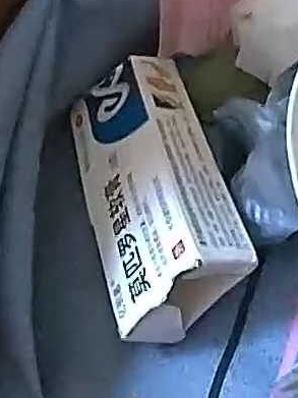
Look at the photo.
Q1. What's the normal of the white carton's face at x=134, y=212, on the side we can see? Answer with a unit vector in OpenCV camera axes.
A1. (-0.72, -0.43, -0.54)

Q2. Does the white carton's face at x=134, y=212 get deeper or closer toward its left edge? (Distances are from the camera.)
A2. Deeper

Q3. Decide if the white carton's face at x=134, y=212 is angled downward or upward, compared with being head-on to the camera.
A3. Up

